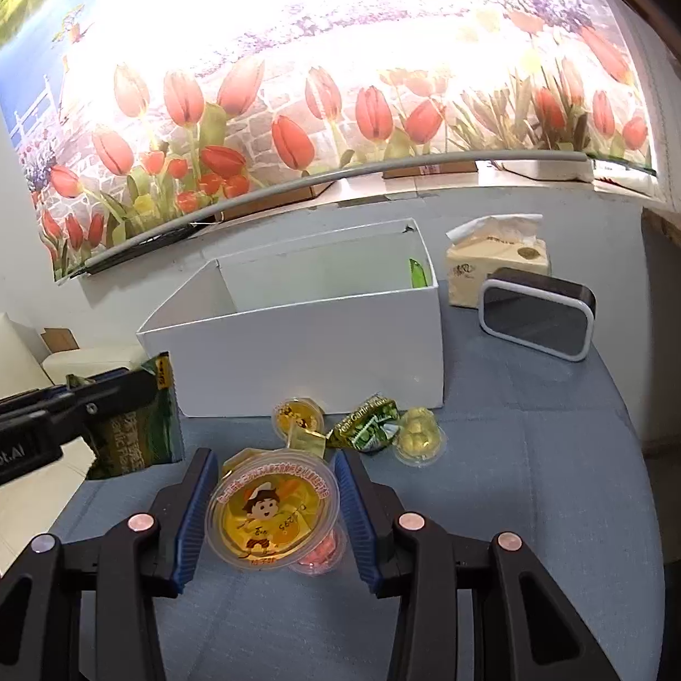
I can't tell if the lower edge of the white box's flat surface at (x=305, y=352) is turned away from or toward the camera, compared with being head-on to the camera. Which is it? away from the camera
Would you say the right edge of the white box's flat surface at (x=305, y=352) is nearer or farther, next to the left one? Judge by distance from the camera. nearer
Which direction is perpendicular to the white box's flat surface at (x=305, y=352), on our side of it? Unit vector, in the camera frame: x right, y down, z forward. [-0.11, 0.56, -0.82]
